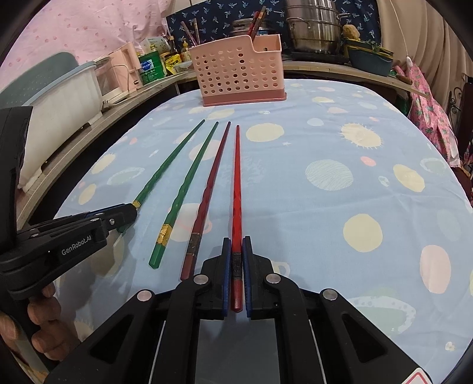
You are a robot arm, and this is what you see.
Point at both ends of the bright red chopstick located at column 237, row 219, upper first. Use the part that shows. column 237, row 125 and column 237, row 312
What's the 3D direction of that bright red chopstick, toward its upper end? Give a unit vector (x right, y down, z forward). x=0.01, y=-0.68, z=0.74
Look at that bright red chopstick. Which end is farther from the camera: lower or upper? upper
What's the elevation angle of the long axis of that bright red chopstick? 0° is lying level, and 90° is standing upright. 3°
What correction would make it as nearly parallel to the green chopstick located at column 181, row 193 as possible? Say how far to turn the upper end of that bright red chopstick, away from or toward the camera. turn it toward the camera by 5°
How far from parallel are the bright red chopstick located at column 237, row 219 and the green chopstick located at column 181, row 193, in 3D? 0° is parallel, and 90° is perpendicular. 9°
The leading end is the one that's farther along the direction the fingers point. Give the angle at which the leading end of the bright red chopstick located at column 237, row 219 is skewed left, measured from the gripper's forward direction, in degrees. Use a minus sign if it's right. 0
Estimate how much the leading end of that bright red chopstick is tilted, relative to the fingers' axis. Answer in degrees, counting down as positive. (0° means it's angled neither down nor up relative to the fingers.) -30
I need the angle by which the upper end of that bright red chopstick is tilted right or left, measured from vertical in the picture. 0°
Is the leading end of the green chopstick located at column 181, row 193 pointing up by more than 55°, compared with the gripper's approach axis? no
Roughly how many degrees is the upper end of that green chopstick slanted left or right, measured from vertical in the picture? right by 24°
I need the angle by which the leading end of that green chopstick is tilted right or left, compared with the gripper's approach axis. right by 10°
